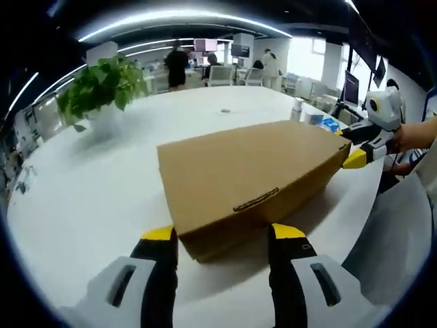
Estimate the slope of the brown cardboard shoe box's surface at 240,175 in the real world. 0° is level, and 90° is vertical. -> 7 degrees.
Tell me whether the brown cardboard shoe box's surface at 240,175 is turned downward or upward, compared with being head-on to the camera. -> Upward.
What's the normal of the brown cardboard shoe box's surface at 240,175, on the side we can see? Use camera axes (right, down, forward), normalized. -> [-0.06, -0.83, -0.56]
